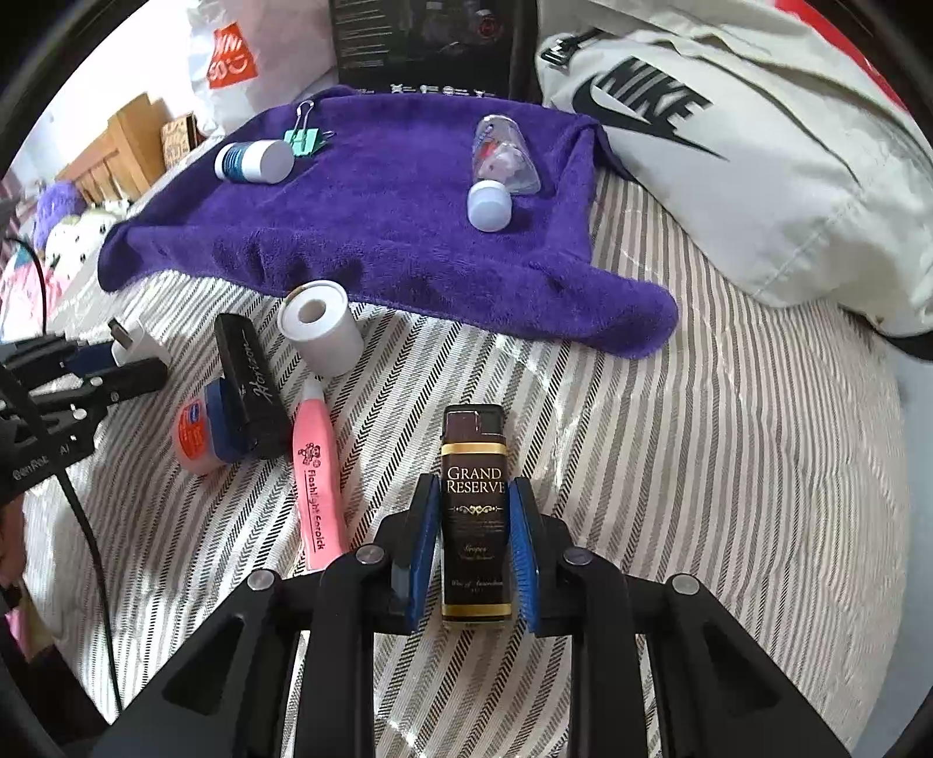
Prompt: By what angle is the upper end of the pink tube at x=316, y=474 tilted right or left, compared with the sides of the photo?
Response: 6 degrees left

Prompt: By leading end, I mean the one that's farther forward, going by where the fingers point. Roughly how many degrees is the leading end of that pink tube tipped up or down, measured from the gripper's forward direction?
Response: 47 degrees up

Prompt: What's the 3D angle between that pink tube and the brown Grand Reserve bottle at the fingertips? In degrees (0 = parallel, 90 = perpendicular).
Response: 15 degrees

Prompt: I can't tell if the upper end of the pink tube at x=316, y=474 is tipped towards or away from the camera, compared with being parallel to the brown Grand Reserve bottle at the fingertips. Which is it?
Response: away from the camera

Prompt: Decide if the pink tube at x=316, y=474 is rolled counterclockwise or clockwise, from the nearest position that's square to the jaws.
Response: counterclockwise

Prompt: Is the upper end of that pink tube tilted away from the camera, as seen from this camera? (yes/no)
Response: yes

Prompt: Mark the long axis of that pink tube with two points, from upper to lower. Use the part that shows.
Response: x=310, y=376 and x=330, y=570

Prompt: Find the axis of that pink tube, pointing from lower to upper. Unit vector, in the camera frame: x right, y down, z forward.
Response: [-0.25, -0.83, 0.49]

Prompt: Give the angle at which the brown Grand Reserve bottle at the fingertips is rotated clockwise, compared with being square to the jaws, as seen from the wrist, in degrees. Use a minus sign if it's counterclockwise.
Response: -1

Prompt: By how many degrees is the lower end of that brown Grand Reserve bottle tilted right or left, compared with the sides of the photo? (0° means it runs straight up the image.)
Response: 1 degree right

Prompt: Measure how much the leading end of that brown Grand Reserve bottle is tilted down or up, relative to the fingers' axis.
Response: 51 degrees up

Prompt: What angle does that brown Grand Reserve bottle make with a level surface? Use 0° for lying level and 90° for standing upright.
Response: 2 degrees

